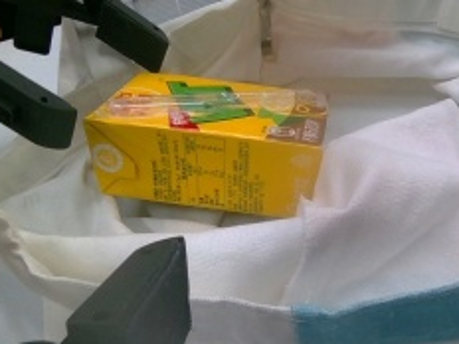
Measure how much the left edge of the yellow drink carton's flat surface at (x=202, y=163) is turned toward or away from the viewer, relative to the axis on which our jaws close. away from the viewer by 6 deg
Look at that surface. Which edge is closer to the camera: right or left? the right edge
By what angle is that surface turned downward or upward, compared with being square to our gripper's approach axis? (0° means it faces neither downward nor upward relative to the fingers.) downward by 16 deg
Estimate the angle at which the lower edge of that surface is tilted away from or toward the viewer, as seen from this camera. away from the viewer by 26 deg
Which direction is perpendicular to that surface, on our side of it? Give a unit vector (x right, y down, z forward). (-0.23, 0.43, -0.87)
